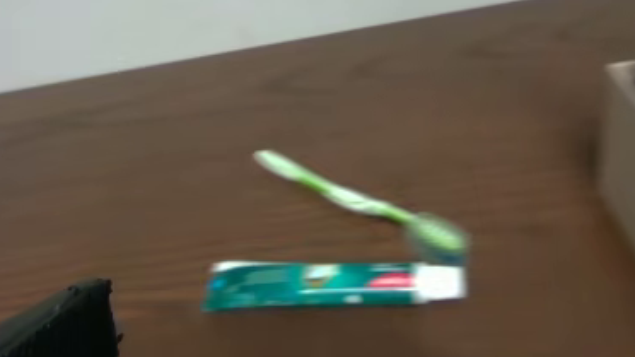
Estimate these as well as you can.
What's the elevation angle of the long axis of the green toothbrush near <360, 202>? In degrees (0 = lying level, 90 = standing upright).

5°

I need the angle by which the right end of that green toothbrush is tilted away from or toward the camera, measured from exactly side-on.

41° toward

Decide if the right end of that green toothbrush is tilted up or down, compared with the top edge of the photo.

down

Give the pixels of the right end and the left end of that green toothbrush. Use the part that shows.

<468, 250> and <254, 154>

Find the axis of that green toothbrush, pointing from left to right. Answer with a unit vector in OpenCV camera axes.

(0.66, 0.29, -0.69)

